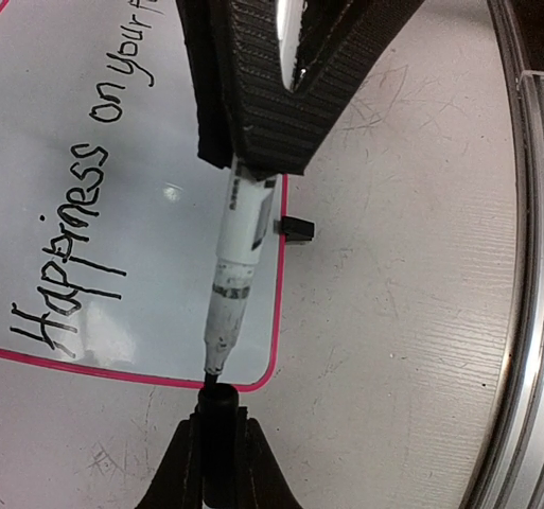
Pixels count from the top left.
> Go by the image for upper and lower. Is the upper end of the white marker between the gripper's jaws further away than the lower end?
No
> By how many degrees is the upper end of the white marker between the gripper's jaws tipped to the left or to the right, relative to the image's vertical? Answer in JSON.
{"direction": "right", "degrees": 12}
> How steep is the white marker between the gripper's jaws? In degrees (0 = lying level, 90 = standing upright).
28 degrees
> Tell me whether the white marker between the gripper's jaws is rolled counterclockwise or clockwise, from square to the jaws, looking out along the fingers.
CW
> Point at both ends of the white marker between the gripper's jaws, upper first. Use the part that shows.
(257, 161) and (212, 377)
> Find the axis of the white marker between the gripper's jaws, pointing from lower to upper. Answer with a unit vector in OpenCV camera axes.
(0.22, -0.94, -0.27)
